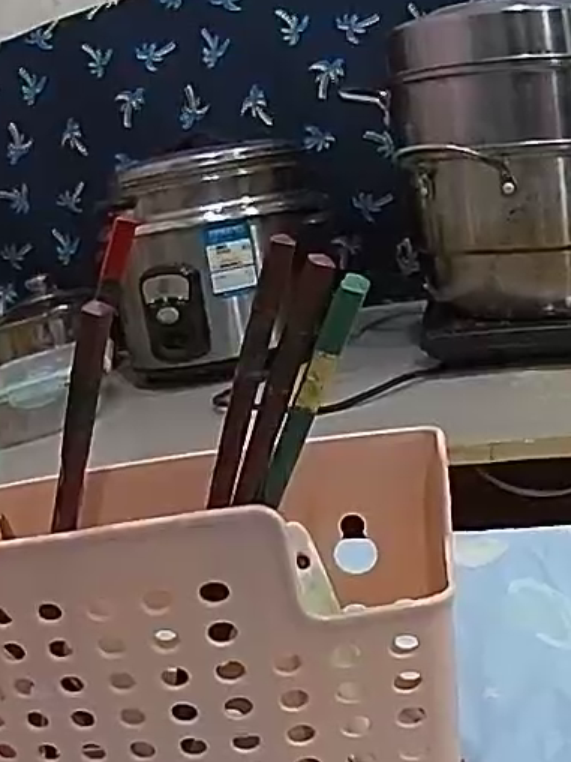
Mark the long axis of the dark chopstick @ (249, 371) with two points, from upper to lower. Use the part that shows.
(286, 235) and (216, 508)
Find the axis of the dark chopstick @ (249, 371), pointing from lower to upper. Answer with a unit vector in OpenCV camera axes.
x=0.23, y=-0.88, z=-0.41
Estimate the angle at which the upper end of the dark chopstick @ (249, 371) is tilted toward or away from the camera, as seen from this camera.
25 degrees toward
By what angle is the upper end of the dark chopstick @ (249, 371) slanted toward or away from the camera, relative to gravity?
14 degrees toward
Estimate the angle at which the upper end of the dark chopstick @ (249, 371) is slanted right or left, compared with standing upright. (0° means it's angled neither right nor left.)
22 degrees right
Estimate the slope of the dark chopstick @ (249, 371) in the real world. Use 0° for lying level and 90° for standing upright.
65 degrees
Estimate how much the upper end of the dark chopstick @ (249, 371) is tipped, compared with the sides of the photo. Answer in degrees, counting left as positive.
-14
